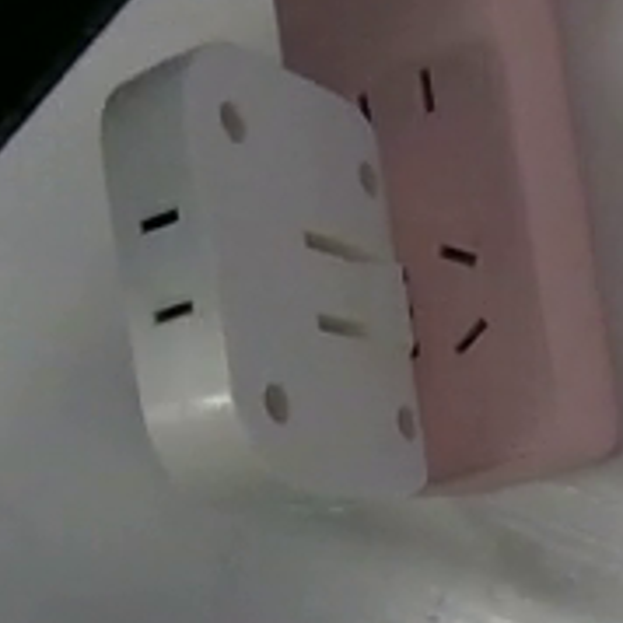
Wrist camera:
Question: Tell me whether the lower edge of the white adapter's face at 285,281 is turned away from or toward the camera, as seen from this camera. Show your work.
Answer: Normal (right, down, forward): (0.80, -0.27, -0.54)
Result: toward the camera

